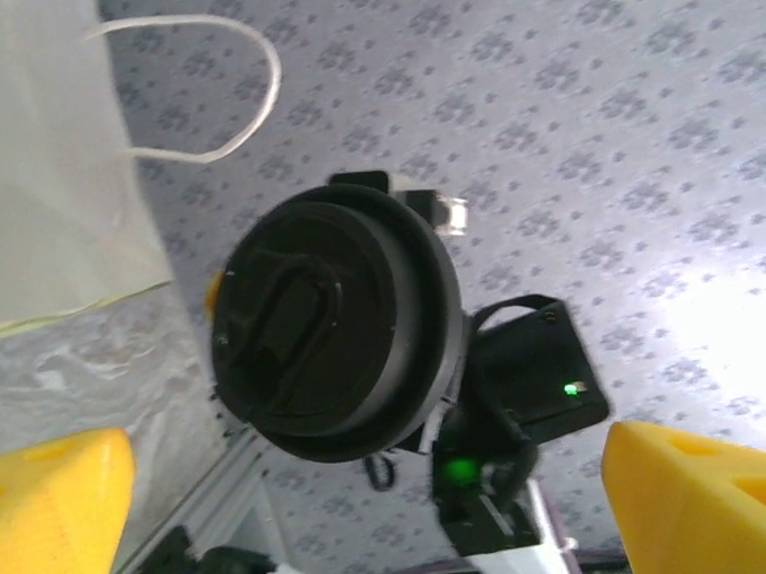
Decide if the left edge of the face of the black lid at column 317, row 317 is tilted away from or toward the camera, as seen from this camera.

Away

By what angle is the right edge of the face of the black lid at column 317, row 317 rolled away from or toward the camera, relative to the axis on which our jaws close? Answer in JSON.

{"direction": "toward", "degrees": 32}

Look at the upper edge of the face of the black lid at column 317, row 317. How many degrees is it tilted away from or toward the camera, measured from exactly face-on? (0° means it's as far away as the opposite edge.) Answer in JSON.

{"direction": "away", "degrees": 6}

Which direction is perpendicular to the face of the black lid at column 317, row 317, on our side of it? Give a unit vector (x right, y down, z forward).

(-0.50, -0.13, -0.86)

